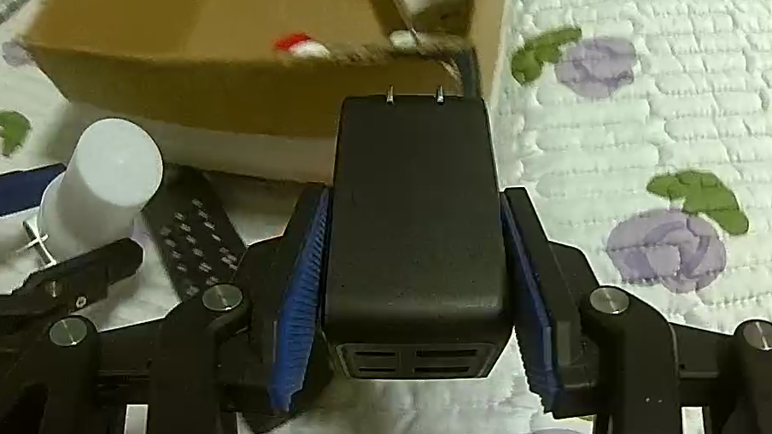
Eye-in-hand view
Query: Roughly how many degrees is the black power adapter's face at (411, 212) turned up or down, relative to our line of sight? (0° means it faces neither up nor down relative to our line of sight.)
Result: 34° up
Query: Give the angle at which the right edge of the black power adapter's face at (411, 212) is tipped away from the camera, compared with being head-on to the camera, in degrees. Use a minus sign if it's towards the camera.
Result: 3
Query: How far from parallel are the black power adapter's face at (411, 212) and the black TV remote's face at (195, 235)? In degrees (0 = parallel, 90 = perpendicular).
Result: 16°
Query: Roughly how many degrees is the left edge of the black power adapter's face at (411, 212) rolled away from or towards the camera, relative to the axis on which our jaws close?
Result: 3° towards
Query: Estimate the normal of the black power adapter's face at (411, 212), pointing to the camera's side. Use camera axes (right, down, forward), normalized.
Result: (0.01, -0.55, -0.84)
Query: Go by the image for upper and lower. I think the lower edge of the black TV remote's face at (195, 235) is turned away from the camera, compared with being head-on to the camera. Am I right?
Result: no
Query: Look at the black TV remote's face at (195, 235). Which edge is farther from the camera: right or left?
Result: left
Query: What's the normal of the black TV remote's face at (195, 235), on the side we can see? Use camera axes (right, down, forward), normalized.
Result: (-0.26, -0.52, -0.82)
